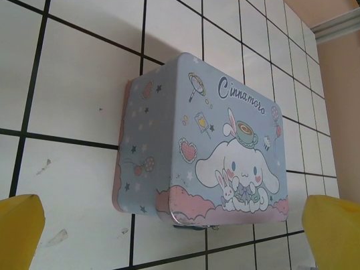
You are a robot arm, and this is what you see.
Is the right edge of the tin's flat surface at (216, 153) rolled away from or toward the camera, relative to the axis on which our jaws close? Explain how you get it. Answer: Normal (right, down, forward): (0.70, -0.12, -0.70)
Line between the fingertips: (1.00, 0.00, 0.03)
Result: Away from the camera
